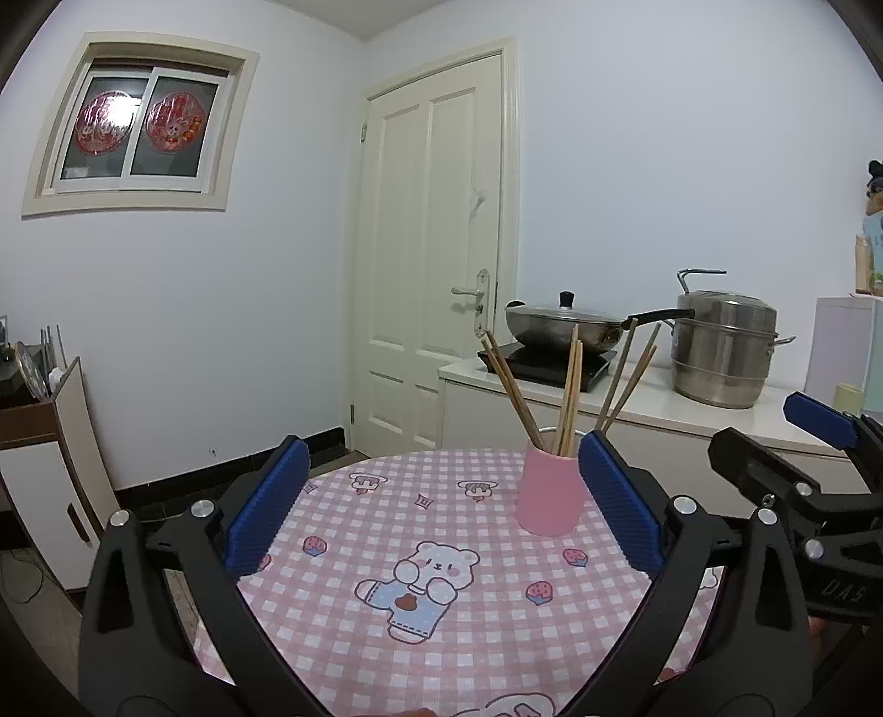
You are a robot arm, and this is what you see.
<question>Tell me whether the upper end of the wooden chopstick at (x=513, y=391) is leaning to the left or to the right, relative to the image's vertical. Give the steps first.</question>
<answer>Ends: upper (x=484, y=333); lower (x=541, y=450)
Result: left</answer>
